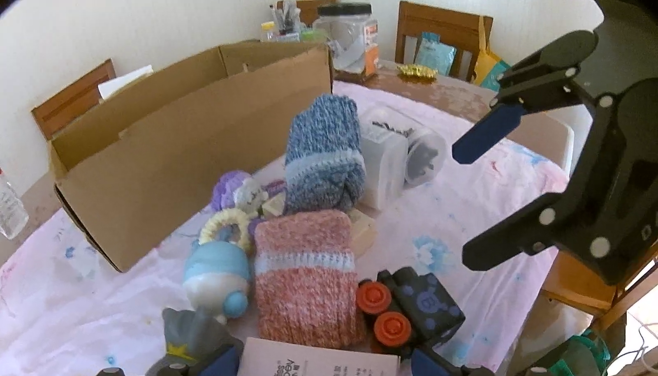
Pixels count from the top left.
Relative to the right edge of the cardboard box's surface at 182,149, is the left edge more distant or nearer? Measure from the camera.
nearer
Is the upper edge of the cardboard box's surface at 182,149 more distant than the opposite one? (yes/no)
no
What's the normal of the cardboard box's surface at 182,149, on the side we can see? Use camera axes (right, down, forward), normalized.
[0.75, 0.41, -0.53]
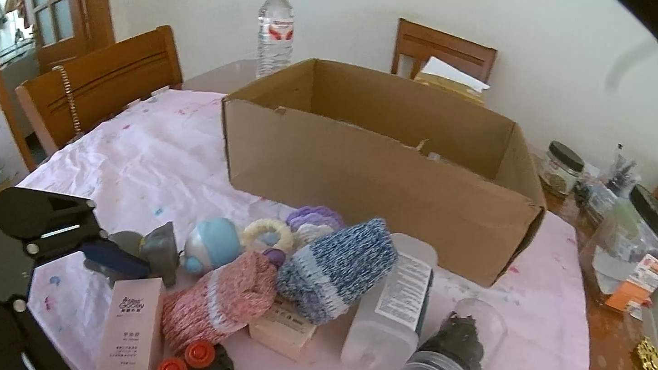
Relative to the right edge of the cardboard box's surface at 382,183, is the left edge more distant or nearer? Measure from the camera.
more distant
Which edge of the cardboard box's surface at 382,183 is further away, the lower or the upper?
lower
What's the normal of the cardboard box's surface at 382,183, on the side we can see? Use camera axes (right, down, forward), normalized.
[-0.39, 0.52, -0.76]
